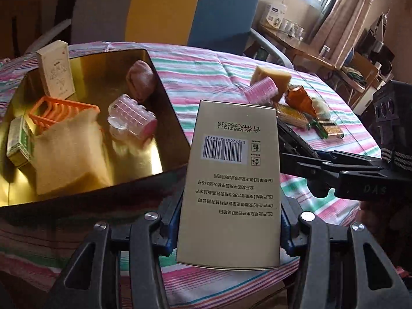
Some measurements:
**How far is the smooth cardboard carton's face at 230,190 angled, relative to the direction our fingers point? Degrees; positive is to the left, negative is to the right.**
-4

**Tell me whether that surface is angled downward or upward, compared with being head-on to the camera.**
up

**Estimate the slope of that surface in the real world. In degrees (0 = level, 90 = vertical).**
21 degrees

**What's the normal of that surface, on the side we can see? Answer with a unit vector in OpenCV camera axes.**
x=-0.04, y=-0.38, z=-0.92

